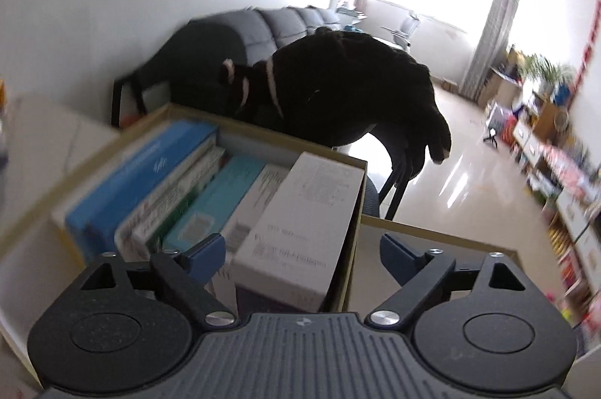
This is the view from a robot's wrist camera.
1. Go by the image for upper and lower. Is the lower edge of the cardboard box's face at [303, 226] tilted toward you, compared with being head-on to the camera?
yes
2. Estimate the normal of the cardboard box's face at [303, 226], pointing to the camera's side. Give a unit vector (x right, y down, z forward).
[0.13, -0.71, -0.69]
